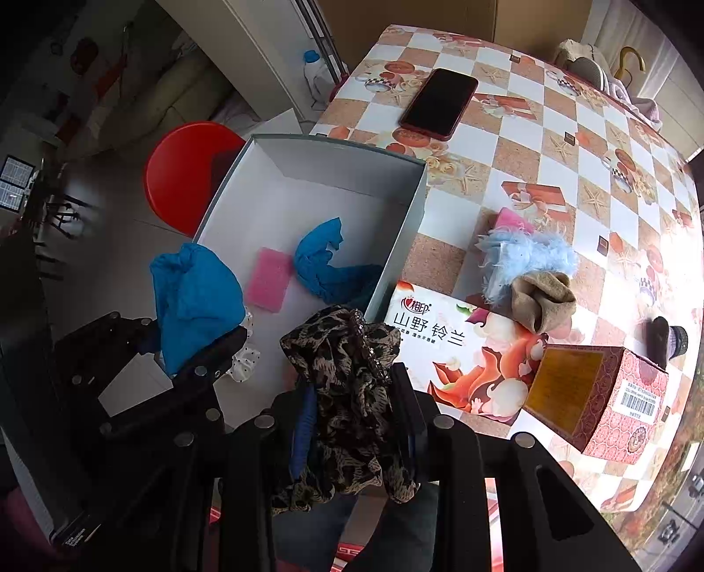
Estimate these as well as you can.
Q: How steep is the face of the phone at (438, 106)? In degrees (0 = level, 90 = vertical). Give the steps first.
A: Normal (right, down, forward): x=-0.23, y=-0.15, z=-0.96
Up: x=-0.22, y=-0.16, z=-0.96
Result: 1°
